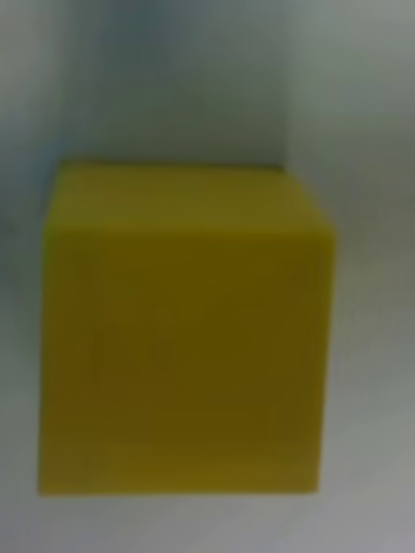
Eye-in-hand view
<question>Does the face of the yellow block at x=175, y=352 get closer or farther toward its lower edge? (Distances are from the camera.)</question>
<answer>farther</answer>
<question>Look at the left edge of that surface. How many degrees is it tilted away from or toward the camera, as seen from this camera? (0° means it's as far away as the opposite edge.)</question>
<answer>toward the camera by 4°</answer>
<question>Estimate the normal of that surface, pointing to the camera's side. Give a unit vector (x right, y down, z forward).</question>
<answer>(0.09, 0.28, -0.96)</answer>
